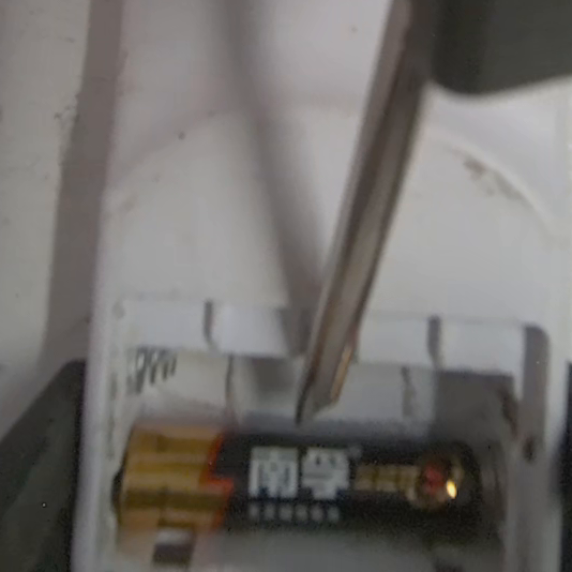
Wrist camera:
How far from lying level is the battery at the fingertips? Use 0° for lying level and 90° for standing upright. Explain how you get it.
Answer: Ends: right 488,496; left 115,472
Axis, left to right (right, down, forward): [1.00, 0.05, 0.00]
Up: [-0.01, 0.32, -0.95]
Result: 0°
